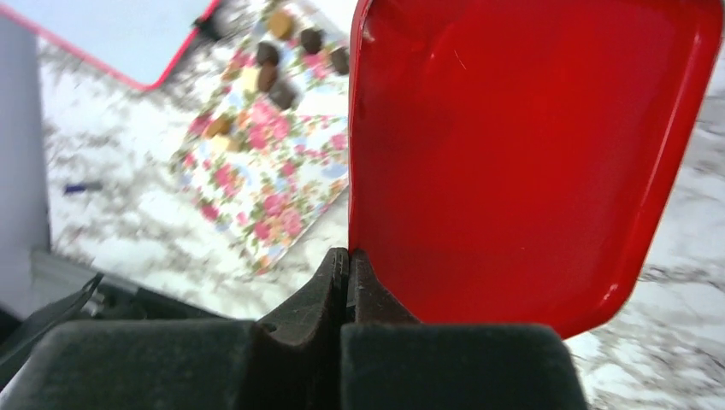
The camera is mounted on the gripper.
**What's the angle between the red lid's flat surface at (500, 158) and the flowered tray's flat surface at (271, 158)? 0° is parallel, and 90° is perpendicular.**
41 degrees

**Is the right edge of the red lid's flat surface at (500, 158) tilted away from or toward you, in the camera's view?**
Away

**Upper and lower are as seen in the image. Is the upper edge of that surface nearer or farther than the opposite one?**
Nearer

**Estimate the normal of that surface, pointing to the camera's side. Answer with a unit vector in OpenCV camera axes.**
x=0.32, y=0.29, z=-0.90

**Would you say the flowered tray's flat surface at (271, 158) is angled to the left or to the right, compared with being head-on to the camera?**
Left

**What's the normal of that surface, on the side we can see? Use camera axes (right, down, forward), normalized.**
x=-0.37, y=0.17, z=-0.91

